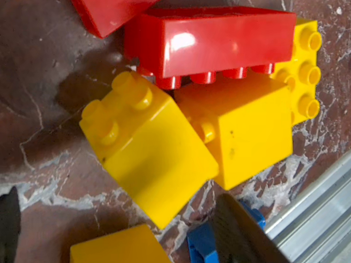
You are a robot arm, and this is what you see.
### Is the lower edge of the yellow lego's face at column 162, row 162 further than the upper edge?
Yes.

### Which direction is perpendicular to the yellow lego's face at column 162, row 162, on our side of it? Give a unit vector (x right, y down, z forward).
(0.52, 0.41, -0.75)

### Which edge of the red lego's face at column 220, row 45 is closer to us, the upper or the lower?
The upper edge.

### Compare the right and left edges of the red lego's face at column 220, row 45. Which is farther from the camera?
The right edge.

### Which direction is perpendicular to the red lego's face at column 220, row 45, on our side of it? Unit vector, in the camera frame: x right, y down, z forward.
(0.54, 0.38, -0.75)

